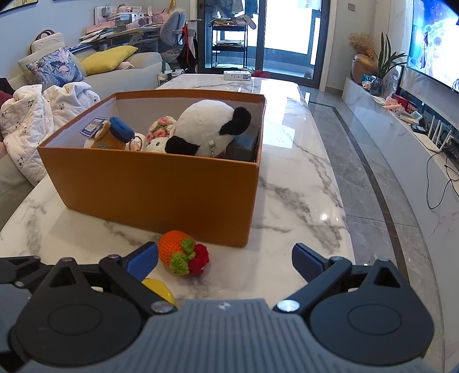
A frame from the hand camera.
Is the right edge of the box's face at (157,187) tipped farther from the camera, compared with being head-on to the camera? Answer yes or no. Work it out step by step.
Normal (right, down, forward): x=-0.17, y=0.63, z=-0.76
Result: no
